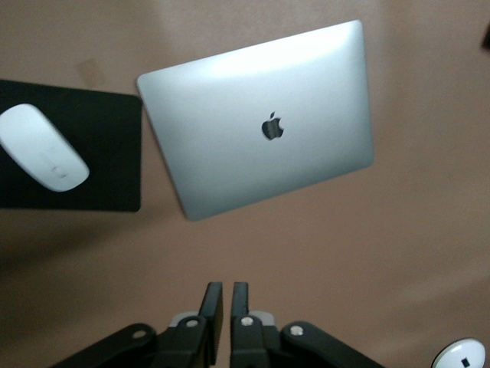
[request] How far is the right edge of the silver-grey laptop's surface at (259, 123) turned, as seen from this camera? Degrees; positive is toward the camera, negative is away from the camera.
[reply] -14
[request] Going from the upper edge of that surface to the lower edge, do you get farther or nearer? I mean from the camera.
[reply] farther
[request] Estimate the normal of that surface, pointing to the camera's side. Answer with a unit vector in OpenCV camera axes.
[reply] [0.20, 0.33, -0.92]
